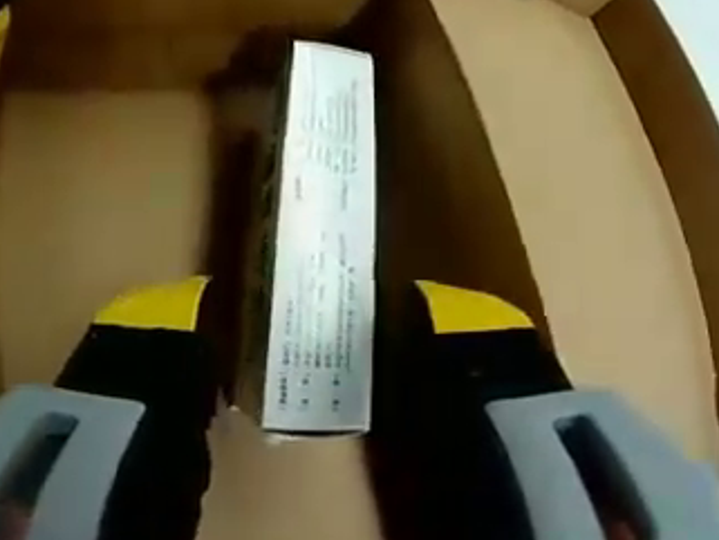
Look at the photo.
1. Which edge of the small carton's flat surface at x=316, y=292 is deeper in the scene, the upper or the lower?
upper
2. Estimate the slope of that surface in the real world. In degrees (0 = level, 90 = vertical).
3°
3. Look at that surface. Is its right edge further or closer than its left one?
further
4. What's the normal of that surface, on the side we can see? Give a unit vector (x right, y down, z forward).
(0.42, -0.21, -0.88)
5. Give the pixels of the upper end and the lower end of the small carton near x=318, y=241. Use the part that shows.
x=330, y=43 and x=302, y=436
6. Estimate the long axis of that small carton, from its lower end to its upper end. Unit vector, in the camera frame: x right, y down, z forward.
(0.03, -0.97, 0.22)
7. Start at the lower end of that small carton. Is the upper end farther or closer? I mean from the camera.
farther
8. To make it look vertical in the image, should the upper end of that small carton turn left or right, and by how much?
turn it 4° left
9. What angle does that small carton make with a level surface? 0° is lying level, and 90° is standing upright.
1°
